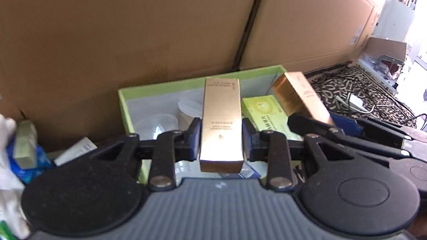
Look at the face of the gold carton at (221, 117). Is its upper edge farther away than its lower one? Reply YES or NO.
YES

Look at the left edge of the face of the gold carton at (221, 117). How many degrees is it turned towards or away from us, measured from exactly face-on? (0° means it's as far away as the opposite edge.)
towards us by 7°

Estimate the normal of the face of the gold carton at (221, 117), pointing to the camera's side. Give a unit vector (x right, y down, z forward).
[0.06, -0.63, -0.77]

